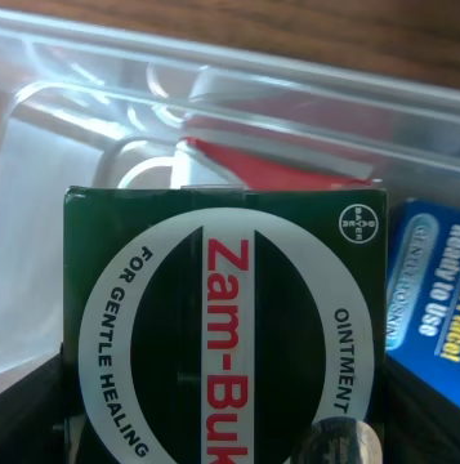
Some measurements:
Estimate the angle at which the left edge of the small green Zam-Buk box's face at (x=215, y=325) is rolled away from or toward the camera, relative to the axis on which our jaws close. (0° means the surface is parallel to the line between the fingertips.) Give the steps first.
Normal (right, down, forward): x=0.02, y=-0.05, z=-1.00
Line between the fingertips: x=1.00, y=0.01, z=0.01
Result: 1 degree toward
